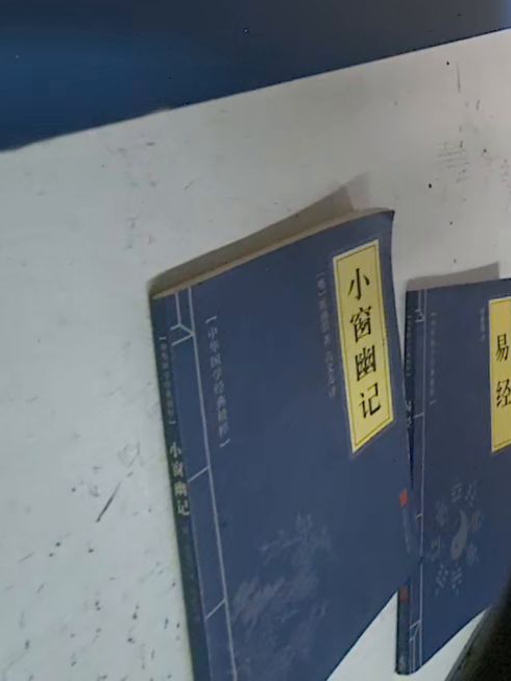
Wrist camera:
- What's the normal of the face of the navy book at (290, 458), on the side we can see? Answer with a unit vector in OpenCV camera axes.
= (0.69, 0.08, -0.71)
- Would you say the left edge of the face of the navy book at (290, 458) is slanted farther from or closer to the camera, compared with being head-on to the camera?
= closer to the camera
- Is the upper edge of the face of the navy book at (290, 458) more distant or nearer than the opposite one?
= nearer
